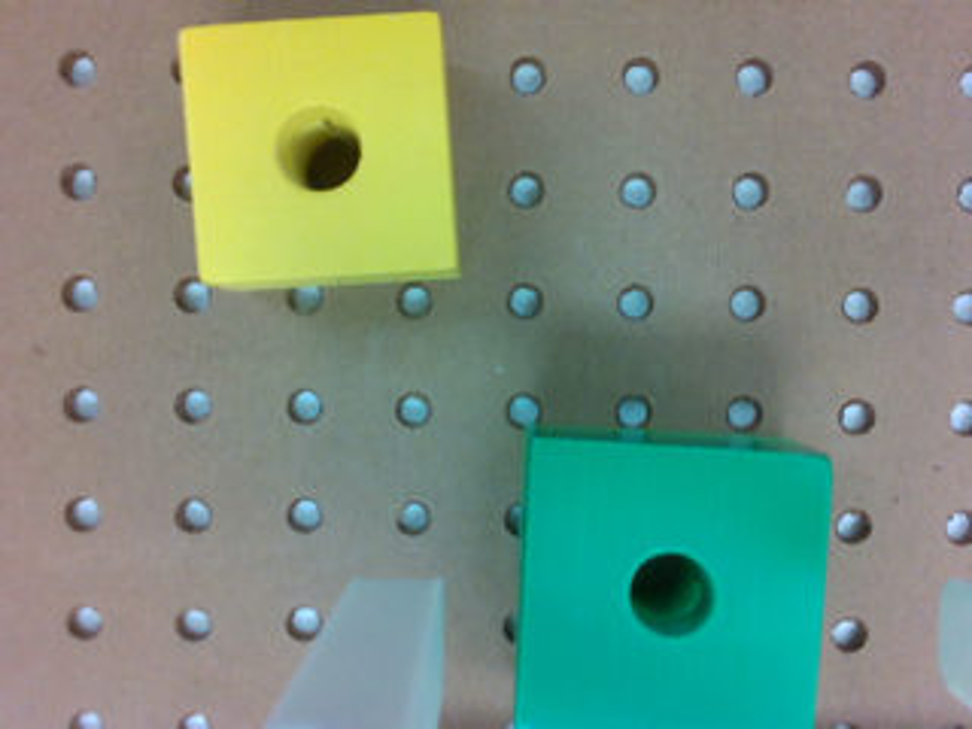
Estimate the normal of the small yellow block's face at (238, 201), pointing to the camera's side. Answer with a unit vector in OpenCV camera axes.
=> (0.01, 0.06, -1.00)
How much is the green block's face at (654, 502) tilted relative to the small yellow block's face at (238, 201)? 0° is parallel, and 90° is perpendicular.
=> 1 deg
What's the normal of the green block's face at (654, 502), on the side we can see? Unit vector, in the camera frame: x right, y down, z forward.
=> (-0.01, 0.07, -1.00)
